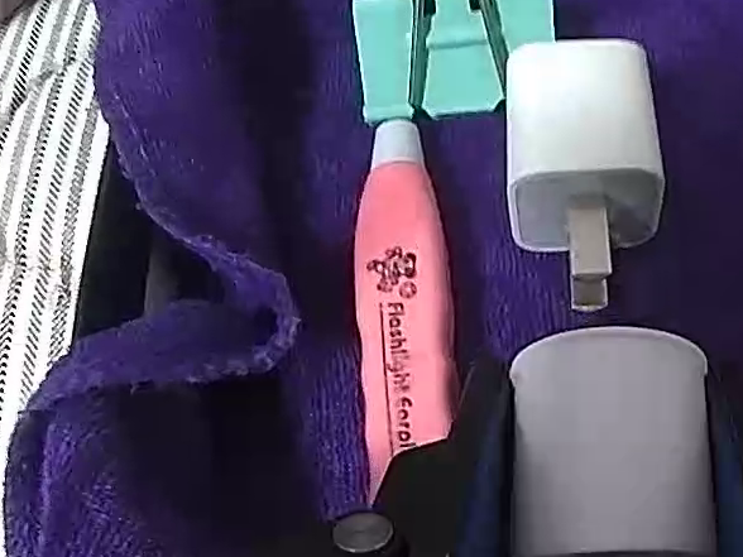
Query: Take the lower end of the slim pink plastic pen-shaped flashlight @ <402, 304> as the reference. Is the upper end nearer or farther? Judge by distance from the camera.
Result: farther
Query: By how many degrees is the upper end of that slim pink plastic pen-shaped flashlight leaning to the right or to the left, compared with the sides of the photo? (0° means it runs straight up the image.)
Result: 2 deg left
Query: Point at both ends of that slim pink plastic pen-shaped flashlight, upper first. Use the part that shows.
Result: <398, 121> and <414, 485>
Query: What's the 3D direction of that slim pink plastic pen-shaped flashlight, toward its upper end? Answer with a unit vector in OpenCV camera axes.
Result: [-0.01, -0.90, 0.44]
